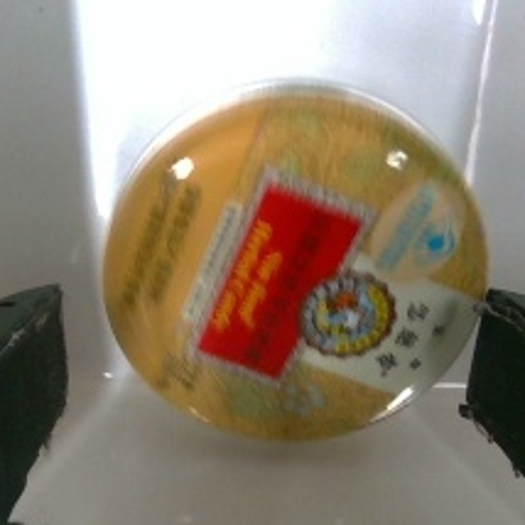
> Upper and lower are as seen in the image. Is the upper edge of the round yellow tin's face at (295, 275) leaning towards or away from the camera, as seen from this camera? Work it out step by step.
Normal (right, down, forward): x=0.04, y=0.39, z=-0.92
Result: towards
